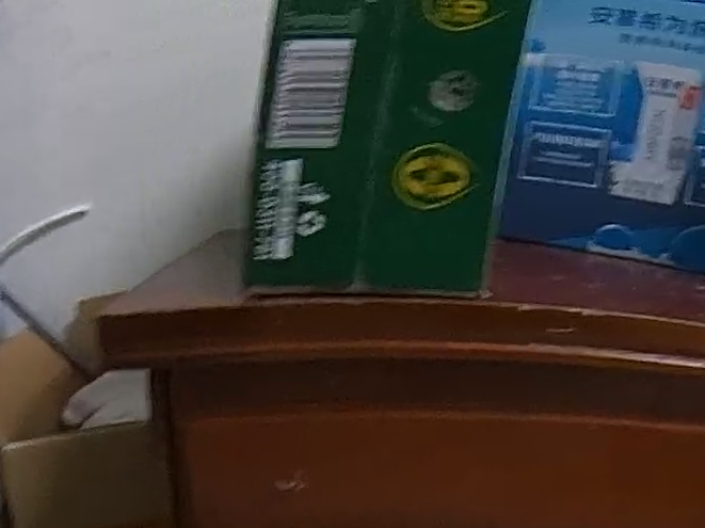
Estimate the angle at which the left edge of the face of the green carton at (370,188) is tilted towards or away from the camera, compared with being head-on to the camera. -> 4° away from the camera
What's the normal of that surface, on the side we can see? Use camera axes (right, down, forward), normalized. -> (-0.09, 0.13, -0.99)
